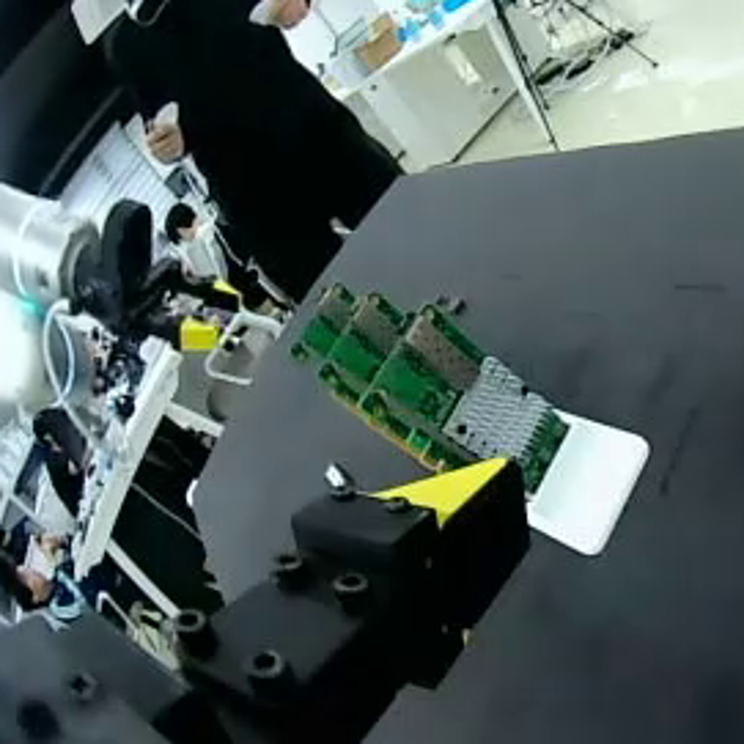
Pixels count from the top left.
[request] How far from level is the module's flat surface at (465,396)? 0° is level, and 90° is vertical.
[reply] 88°
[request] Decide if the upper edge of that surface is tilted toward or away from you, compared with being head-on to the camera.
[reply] Toward
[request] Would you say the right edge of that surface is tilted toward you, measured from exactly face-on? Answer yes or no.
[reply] No
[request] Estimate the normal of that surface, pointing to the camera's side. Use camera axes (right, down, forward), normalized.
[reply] x=0.26, y=0.26, z=-0.93
